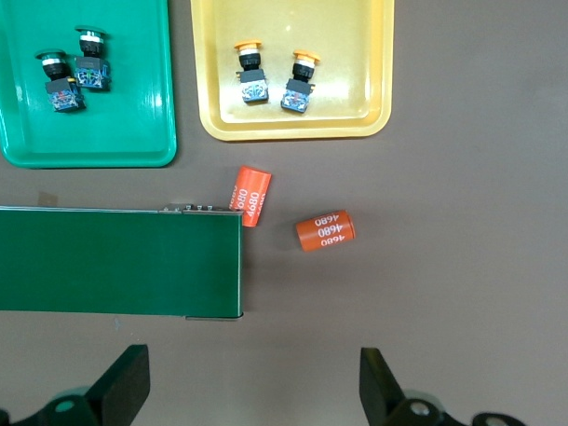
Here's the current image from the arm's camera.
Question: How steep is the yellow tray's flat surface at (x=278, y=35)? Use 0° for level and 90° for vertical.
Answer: 0°

